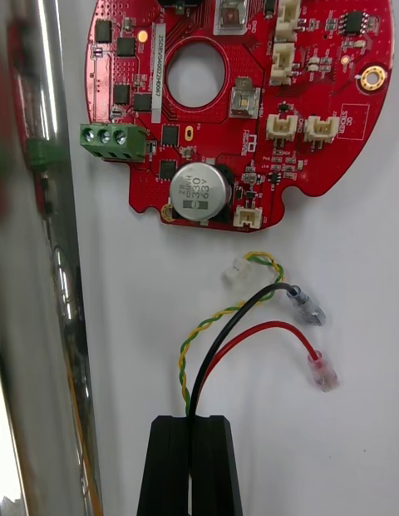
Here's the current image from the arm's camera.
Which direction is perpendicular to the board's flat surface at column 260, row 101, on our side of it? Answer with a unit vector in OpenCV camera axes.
[-0.20, 0.19, -0.96]
